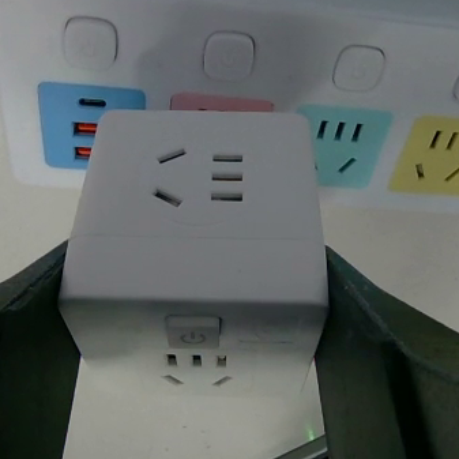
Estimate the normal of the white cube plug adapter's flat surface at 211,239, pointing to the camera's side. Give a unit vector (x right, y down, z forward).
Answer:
(0.02, -0.53, -0.85)
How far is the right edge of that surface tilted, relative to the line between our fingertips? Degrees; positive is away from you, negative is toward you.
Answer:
1
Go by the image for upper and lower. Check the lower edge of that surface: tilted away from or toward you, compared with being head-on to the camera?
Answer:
toward
